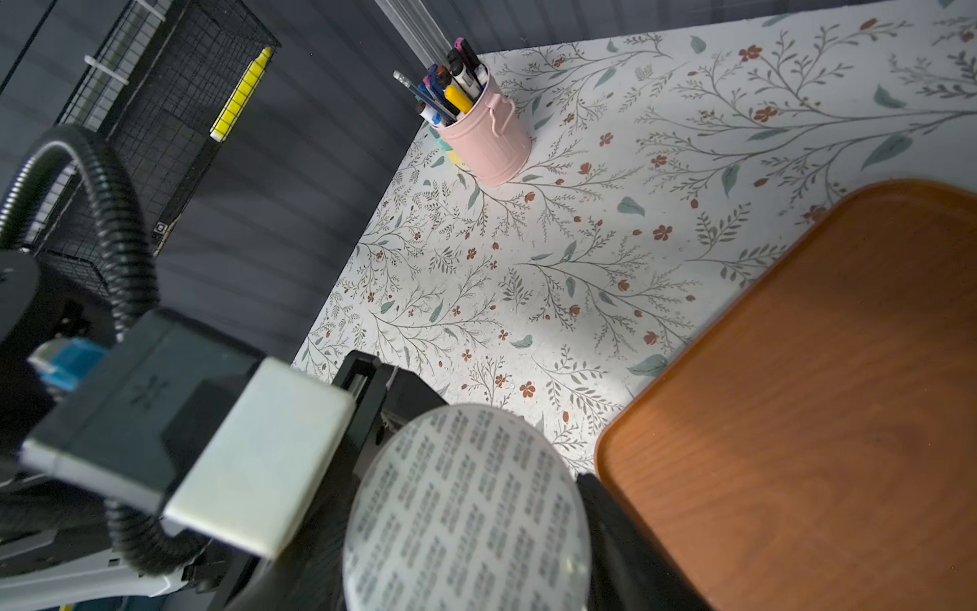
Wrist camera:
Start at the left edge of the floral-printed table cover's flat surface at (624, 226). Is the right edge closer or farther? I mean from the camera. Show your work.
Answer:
Normal (right, down, forward): [-0.54, -0.33, -0.78]
Result: Closer.
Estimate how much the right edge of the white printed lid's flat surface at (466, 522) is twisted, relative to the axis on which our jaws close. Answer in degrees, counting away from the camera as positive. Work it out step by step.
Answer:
Normal (right, down, forward): [0.09, -0.63, -0.77]
Line between the fingertips: [1.00, 0.01, 0.04]
Result: 3
